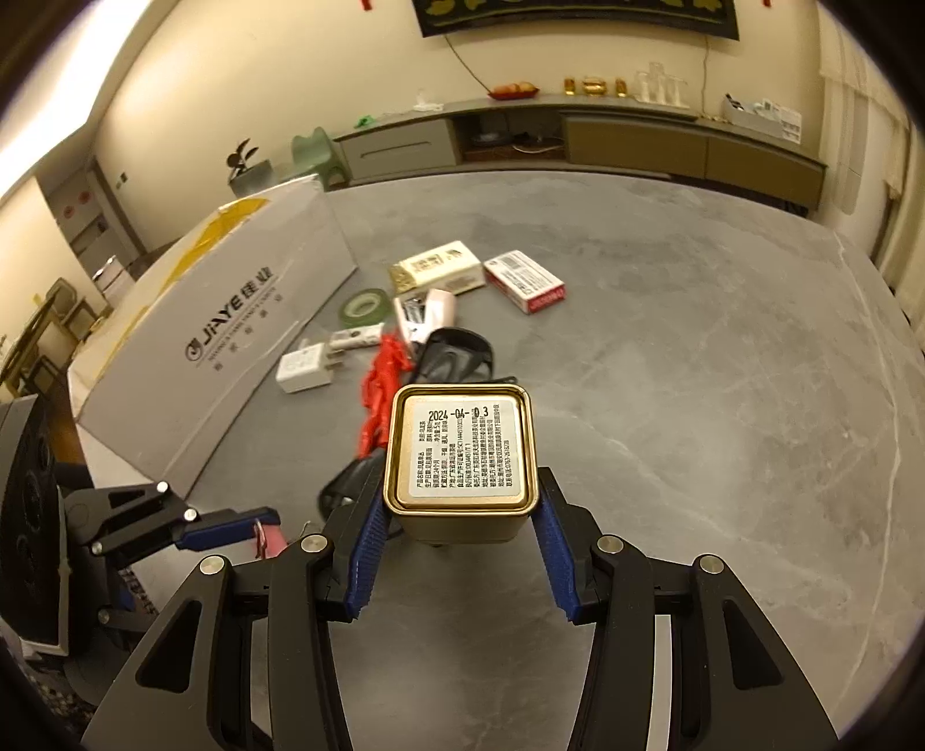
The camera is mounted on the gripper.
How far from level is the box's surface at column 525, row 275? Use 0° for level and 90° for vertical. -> 1 deg
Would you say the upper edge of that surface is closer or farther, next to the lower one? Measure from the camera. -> Farther
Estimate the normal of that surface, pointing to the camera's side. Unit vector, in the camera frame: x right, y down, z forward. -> x=-0.20, y=-0.62, z=-0.76
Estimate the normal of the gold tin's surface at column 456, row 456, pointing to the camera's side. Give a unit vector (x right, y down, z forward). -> x=-0.03, y=-0.58, z=-0.81
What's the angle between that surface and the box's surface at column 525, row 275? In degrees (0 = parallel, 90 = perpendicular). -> 10 deg
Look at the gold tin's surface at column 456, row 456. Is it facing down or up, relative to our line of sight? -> Up
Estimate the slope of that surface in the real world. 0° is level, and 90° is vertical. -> 10 deg
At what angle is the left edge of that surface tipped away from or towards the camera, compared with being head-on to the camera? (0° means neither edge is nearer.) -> Away from the camera by 3 deg
